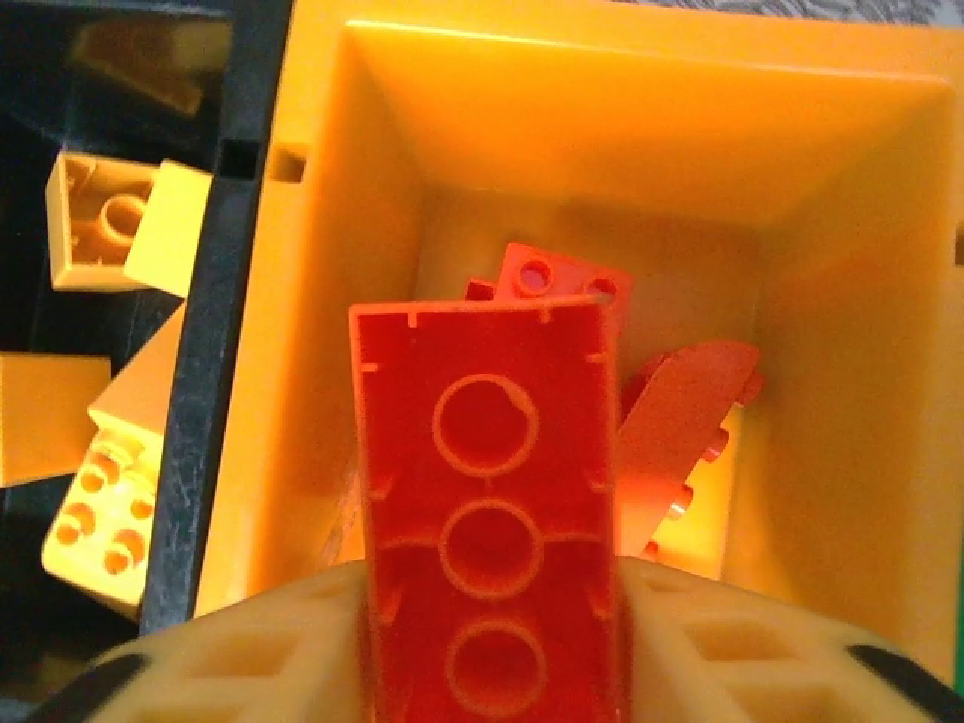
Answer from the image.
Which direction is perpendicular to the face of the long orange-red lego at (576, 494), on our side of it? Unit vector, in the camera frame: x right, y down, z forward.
[0.02, 0.06, -1.00]
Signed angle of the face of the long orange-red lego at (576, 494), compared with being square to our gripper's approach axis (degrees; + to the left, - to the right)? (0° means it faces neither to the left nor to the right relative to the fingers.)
-1
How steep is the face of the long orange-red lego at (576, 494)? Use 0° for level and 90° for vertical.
8°
